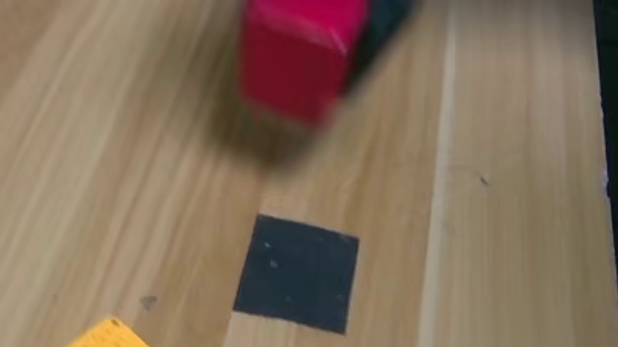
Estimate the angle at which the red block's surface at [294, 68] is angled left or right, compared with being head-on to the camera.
left by 24°

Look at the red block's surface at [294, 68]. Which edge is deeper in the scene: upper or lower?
the lower edge

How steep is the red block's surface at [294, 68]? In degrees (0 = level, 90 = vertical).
87°

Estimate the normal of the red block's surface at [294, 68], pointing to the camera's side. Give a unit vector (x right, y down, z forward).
(-0.35, 0.58, -0.74)

